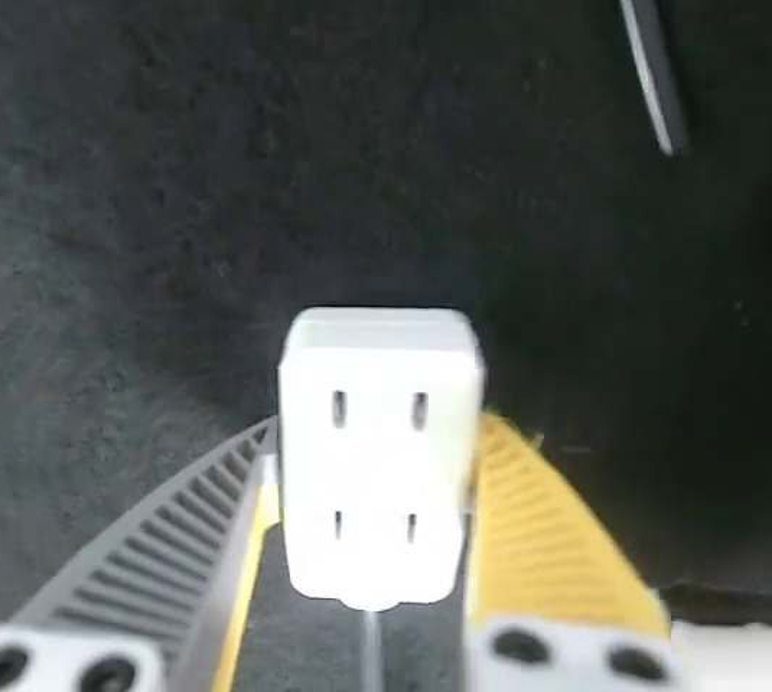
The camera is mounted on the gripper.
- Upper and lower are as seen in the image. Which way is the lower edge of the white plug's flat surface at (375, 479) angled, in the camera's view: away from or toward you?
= Away from me.
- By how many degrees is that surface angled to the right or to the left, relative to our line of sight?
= 0°.
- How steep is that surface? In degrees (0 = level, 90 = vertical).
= 2°.
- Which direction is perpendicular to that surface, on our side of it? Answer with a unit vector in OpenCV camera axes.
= (0.02, 0.44, -0.90)
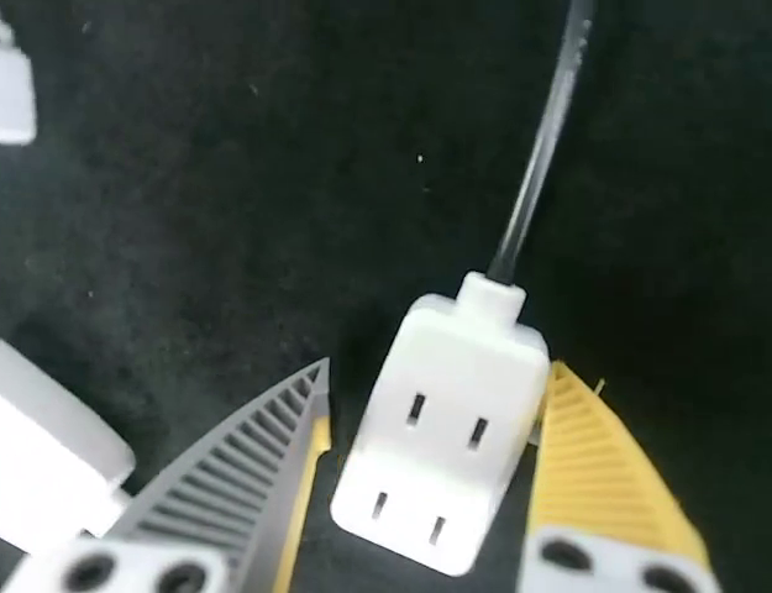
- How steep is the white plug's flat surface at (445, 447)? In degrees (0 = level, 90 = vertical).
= 8°.
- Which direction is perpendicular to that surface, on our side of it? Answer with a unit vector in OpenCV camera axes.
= (-0.15, 0.07, -0.99)
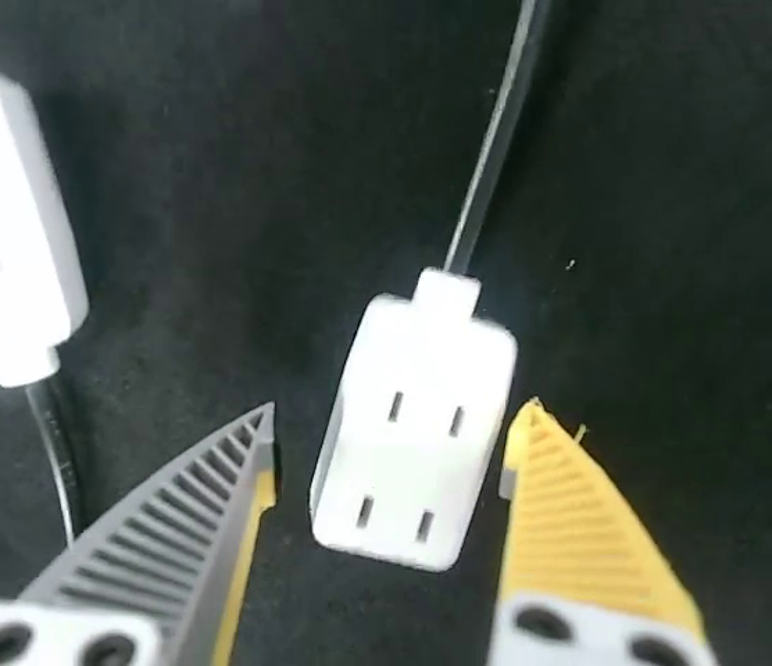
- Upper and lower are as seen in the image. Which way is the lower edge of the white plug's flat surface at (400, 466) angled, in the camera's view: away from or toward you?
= Away from me.
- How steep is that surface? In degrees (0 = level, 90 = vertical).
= 2°.
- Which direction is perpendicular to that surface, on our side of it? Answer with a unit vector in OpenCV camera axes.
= (0.07, 0.18, -0.98)
